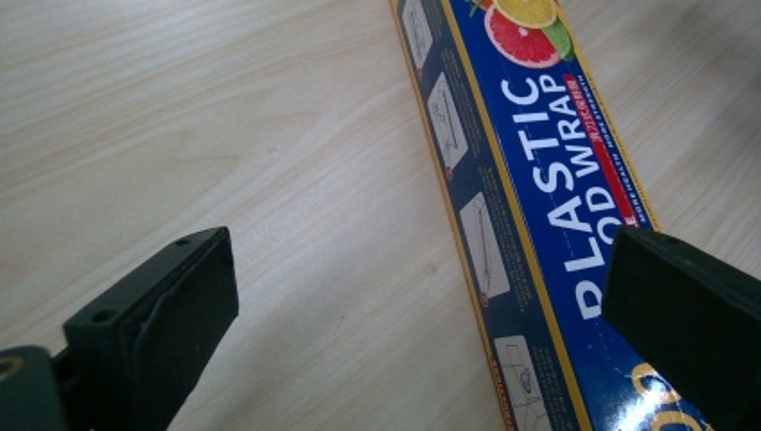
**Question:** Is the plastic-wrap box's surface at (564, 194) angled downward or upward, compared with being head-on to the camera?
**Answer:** upward

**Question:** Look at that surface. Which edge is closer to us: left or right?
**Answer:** the left edge

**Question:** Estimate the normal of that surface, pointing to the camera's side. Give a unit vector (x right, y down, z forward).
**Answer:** x=0.16, y=-0.34, z=-0.93

